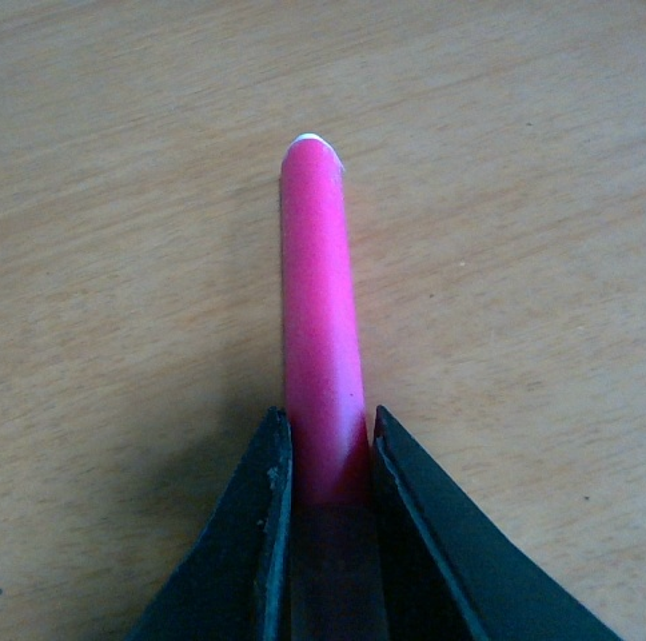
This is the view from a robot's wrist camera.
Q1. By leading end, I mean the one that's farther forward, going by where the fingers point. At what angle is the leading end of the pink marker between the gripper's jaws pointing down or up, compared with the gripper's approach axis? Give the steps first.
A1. Ends: upper (x=308, y=133); lower (x=329, y=505)
Axis, lower to upper (right, down, forward): x=-0.05, y=-0.83, z=0.55
Fingers: x=-0.09, y=-0.49, z=0.87
Result: up by 27 degrees

